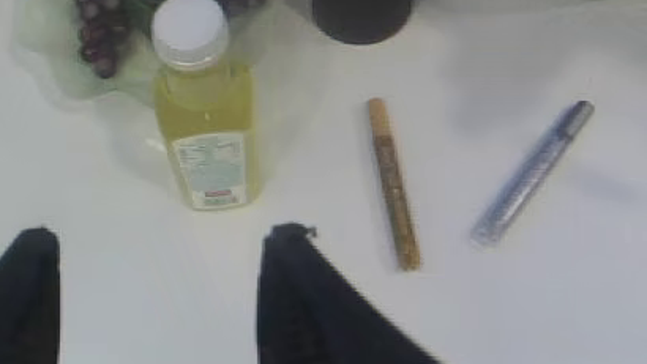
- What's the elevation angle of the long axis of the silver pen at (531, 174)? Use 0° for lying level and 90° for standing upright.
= 1°
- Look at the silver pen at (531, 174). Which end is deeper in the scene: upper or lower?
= The upper end
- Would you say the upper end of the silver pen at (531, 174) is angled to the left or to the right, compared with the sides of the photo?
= To the right
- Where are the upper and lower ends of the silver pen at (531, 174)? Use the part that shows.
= (586, 101) and (479, 245)
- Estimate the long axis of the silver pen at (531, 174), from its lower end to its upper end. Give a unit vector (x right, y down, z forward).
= (0.60, -0.73, 0.32)
